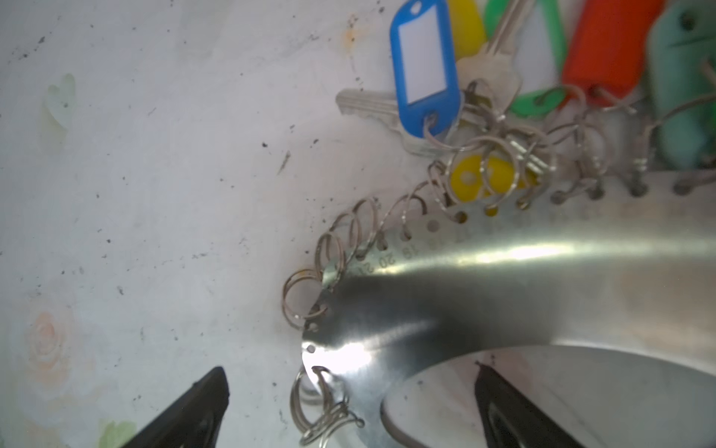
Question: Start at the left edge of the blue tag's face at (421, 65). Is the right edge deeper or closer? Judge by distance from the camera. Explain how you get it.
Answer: Normal (right, down, forward): (-0.41, -0.04, -0.91)
Result: closer

